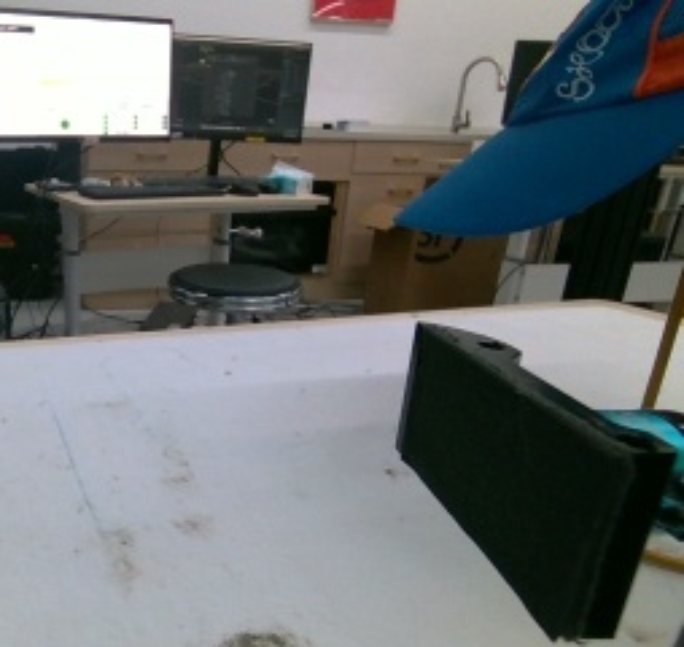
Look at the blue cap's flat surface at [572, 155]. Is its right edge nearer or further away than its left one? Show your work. Normal (right, down, forward): x=-0.43, y=-0.04, z=-0.90
Result: Nearer
